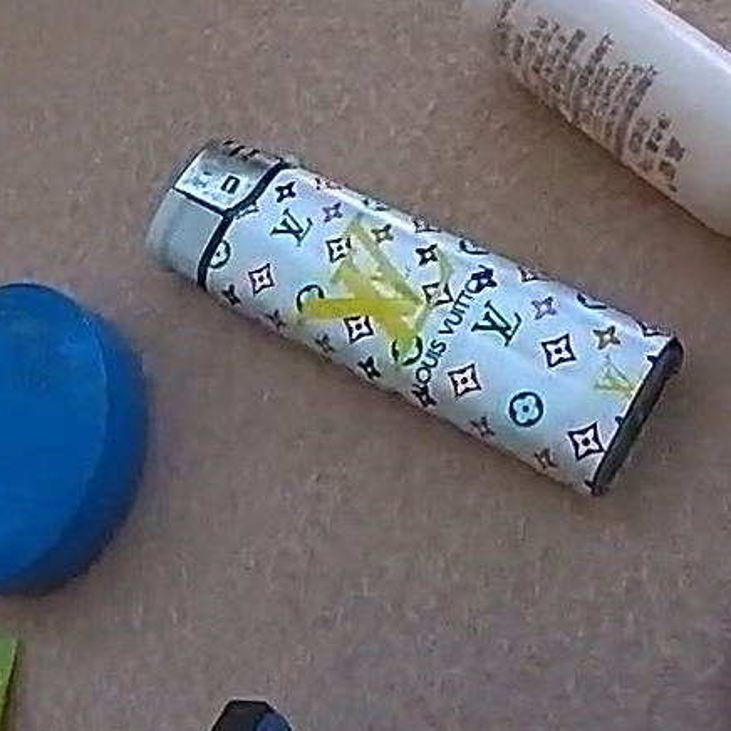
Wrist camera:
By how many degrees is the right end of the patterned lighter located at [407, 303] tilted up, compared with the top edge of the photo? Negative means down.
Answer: -27
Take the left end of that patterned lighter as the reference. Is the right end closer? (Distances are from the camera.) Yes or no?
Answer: Yes
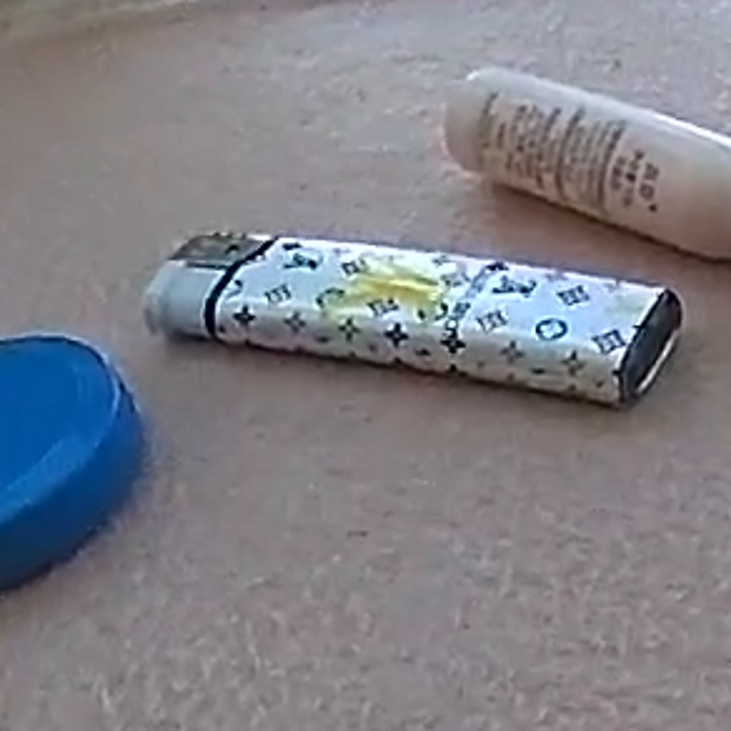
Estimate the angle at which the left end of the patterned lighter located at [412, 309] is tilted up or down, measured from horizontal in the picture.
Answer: Up by 9°
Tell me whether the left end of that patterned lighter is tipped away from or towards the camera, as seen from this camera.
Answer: Away
